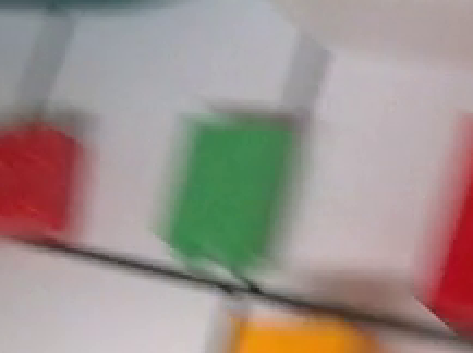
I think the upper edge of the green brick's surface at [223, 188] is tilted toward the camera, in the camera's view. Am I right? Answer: No.
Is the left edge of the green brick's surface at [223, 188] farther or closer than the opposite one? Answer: Farther.
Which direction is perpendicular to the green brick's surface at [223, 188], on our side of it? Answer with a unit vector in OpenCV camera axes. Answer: (-0.43, -0.35, -0.83)
